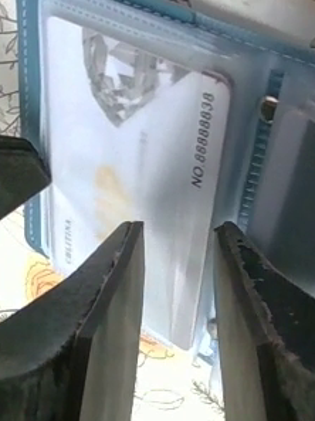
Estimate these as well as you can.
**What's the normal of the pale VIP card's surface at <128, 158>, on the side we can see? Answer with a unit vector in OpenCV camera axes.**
x=-0.60, y=0.45, z=-0.67

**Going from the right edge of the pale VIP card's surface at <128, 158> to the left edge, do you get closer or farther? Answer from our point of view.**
farther

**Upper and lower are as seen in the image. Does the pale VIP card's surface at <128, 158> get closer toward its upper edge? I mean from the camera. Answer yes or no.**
yes

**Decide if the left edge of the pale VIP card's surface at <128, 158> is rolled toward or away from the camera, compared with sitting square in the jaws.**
away

